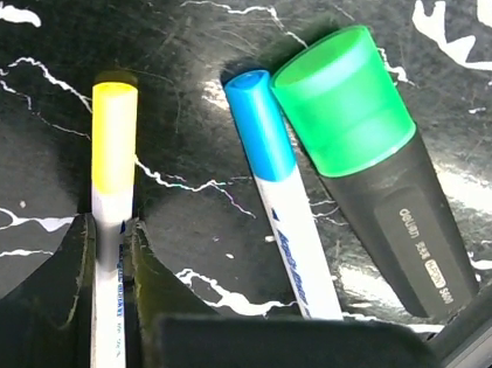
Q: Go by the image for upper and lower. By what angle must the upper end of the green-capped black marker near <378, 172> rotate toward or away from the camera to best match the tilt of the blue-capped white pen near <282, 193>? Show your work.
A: Ends: upper <313, 44>; lower <450, 316>
Axis, lower to upper (right, down, forward): (-0.45, -0.68, -0.57)
Other ends: upper <242, 74>; lower <324, 321>
Other axis, lower to upper: (-0.28, -0.78, -0.56)
Result: Turn it away from the camera by 4°
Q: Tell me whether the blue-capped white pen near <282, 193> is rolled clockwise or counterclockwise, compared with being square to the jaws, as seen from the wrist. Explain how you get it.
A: Ends: upper <242, 74>; lower <324, 321>
Axis, lower to upper (right, down, forward): (-0.28, -0.78, -0.56)
Fingers: (-0.16, -0.78, 0.60)
Result: Counterclockwise
